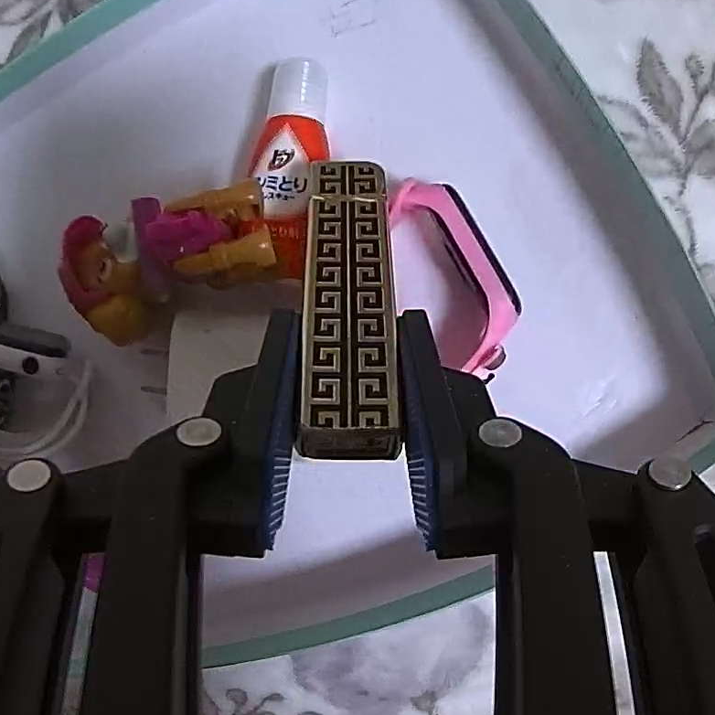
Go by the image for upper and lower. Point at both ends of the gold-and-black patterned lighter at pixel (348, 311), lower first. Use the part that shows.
(350, 459) and (346, 161)
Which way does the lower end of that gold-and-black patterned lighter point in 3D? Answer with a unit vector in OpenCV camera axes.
(0.02, 0.87, -0.49)
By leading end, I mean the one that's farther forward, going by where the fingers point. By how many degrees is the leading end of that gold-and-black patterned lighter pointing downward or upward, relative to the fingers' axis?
28° upward
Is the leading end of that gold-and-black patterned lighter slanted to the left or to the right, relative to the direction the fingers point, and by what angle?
0°
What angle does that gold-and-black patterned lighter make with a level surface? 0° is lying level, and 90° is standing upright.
29°
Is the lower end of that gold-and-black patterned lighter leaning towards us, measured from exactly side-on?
Yep
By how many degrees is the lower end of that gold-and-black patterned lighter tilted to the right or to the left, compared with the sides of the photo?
1° to the right
